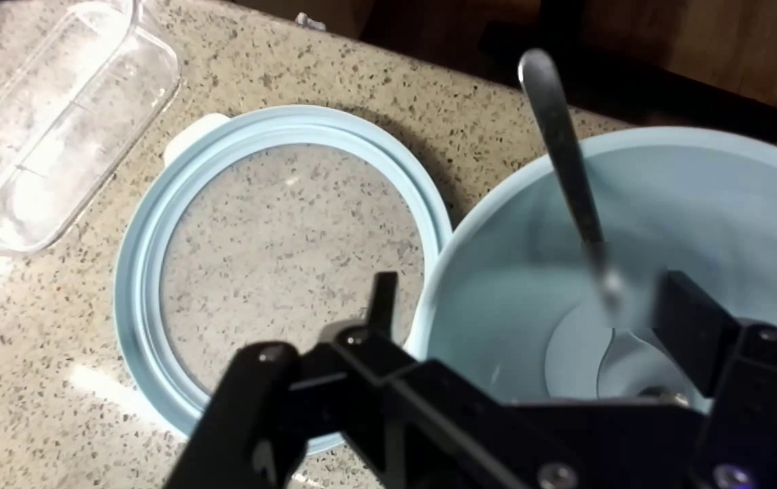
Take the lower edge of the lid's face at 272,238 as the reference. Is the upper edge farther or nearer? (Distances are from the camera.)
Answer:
farther
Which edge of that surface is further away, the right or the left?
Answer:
left
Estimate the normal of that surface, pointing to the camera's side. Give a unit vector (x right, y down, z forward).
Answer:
(-0.19, -0.21, -0.96)
